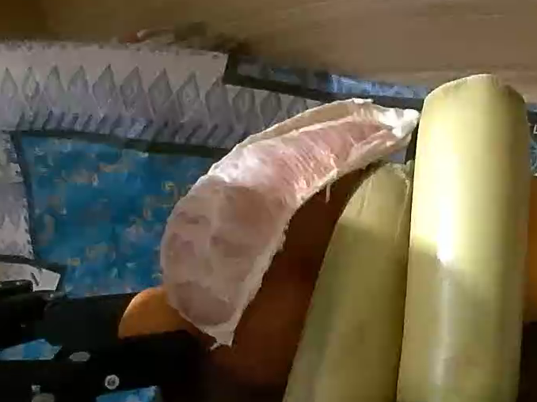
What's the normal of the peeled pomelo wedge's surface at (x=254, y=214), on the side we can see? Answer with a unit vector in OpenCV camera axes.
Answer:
x=-0.19, y=-0.50, z=-0.84
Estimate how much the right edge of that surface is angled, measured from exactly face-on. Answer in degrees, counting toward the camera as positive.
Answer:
14
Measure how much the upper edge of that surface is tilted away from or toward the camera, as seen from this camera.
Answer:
Away by 29°
